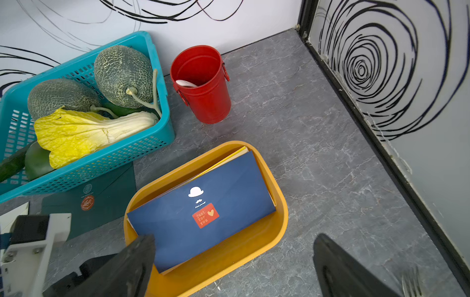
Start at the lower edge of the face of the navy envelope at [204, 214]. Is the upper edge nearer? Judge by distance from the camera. Yes.
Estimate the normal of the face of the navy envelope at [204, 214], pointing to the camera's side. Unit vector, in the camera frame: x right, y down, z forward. [0.11, 0.10, -0.99]
